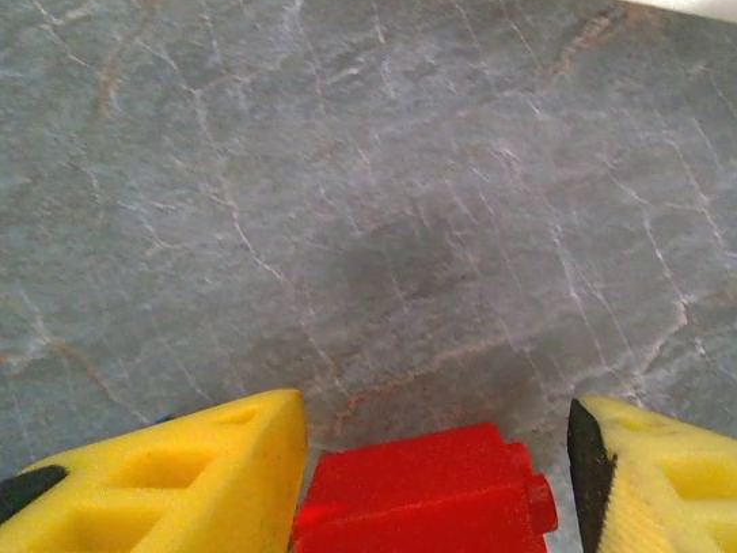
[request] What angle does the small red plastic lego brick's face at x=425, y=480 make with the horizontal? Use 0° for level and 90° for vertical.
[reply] 88°
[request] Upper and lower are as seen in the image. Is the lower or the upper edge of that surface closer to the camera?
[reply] Lower
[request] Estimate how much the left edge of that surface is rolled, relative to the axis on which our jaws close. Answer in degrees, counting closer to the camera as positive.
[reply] -8
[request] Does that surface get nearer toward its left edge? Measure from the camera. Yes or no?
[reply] No
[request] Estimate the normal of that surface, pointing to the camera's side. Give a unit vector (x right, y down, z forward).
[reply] (-0.17, -0.98, -0.07)
